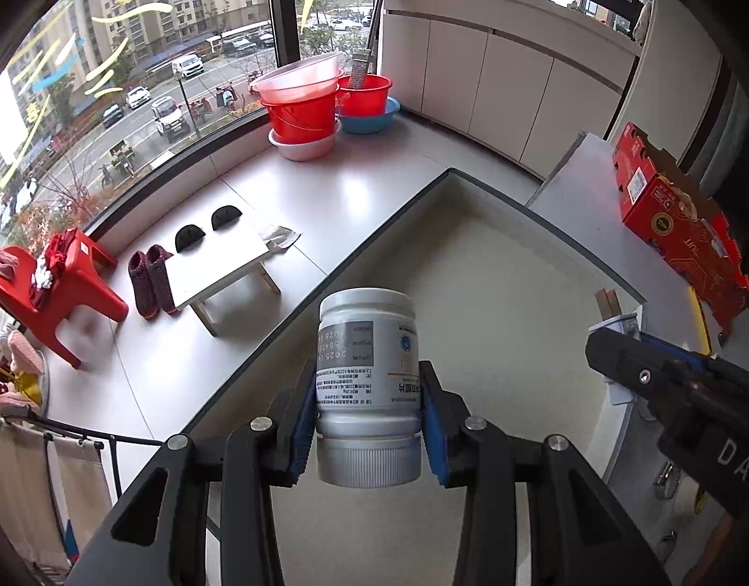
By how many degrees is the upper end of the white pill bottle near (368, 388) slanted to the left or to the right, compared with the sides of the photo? 1 deg left
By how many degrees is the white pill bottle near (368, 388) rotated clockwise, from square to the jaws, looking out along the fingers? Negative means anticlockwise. -1
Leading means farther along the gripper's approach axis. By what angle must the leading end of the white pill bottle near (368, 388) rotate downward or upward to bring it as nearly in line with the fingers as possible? Turn it 52 deg down
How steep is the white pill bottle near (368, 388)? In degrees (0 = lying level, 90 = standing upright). 7 deg
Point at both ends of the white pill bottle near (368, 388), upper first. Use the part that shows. (367, 288) and (370, 487)
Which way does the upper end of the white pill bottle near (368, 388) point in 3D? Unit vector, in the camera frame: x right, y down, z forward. x=-0.02, y=-0.92, z=0.39
